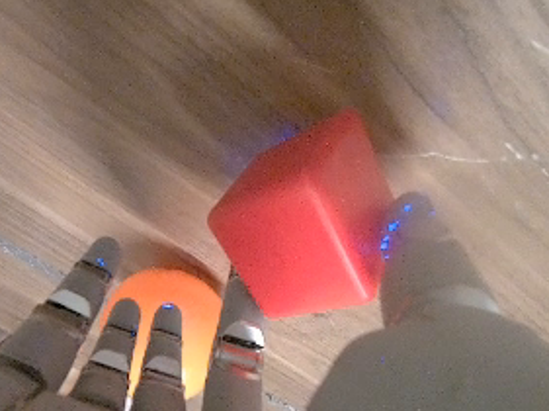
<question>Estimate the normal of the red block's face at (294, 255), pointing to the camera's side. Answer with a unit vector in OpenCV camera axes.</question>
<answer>x=-0.41, y=0.53, z=-0.74</answer>
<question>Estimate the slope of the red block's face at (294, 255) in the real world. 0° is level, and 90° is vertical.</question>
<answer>14 degrees</answer>
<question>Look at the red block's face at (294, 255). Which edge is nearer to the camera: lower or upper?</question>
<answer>upper</answer>
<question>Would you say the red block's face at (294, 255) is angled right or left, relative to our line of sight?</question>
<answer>left</answer>
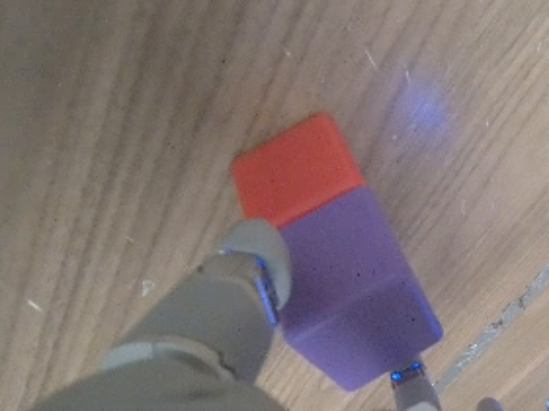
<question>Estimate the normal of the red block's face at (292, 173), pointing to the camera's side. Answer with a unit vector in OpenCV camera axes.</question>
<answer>x=-0.49, y=-0.67, z=-0.56</answer>
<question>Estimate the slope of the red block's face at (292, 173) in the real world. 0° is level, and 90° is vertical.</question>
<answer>88 degrees</answer>
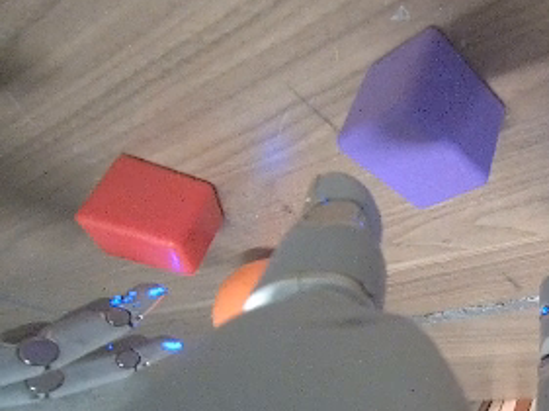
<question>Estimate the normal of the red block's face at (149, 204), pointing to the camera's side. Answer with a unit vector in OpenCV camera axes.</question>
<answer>x=-0.02, y=-0.47, z=-0.88</answer>
